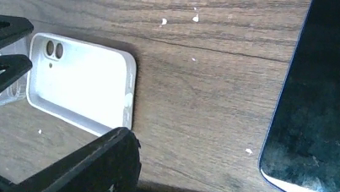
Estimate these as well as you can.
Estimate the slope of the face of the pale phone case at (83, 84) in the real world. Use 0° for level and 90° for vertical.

0°

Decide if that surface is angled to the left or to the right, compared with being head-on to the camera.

left

